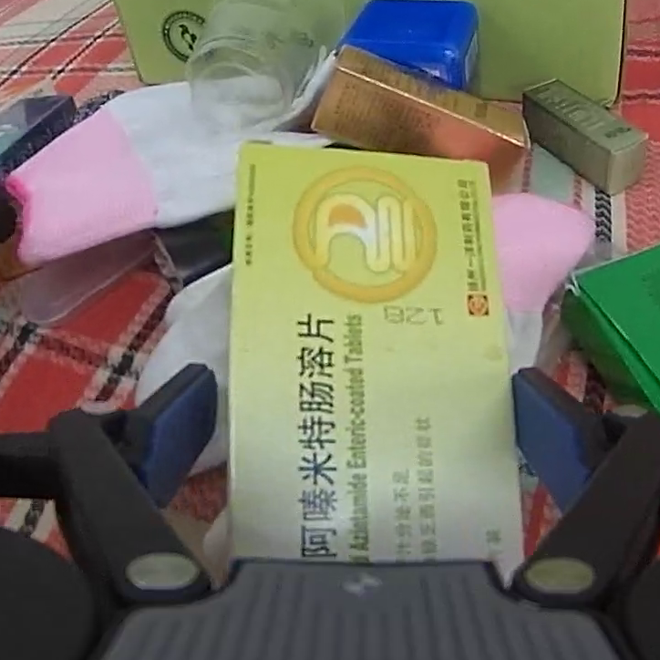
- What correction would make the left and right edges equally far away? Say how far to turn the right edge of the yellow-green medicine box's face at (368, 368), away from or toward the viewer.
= Turn it 8 degrees toward the viewer.
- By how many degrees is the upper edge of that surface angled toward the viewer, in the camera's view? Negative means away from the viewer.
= -14
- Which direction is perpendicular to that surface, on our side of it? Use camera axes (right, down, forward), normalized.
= (0.09, -0.29, -0.95)
